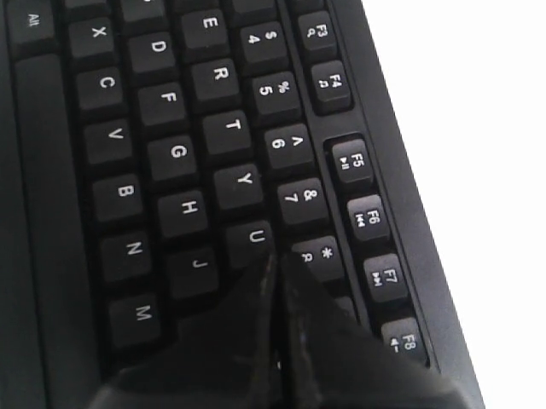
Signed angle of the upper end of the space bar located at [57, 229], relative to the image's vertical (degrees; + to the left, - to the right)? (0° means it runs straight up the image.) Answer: 7
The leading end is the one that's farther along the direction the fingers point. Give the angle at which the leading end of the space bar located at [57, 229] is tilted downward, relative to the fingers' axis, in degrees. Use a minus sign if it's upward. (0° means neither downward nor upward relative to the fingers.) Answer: -58
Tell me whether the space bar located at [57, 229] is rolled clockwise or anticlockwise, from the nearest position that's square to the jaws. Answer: anticlockwise
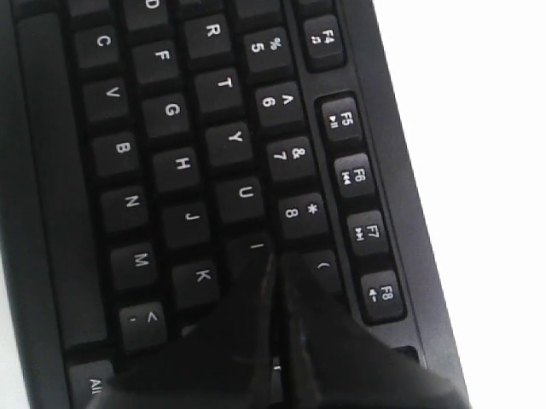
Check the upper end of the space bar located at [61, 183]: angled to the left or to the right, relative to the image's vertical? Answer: left
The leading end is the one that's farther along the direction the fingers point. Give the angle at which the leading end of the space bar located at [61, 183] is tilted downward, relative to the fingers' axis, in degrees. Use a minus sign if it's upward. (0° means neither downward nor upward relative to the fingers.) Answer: -64
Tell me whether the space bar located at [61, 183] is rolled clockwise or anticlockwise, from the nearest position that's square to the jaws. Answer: anticlockwise
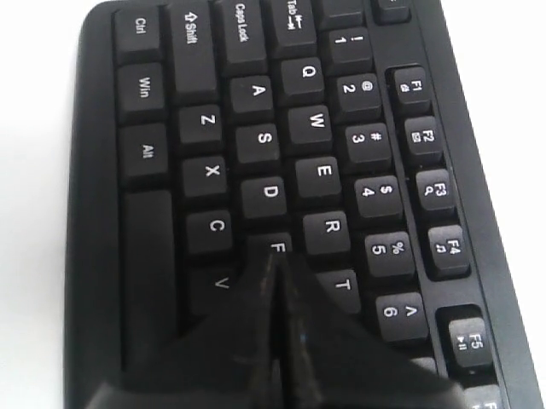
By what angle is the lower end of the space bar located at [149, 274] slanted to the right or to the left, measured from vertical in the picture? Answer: 2 degrees right
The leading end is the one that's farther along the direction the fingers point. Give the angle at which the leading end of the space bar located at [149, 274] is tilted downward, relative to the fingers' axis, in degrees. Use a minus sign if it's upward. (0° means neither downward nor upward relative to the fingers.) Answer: -55
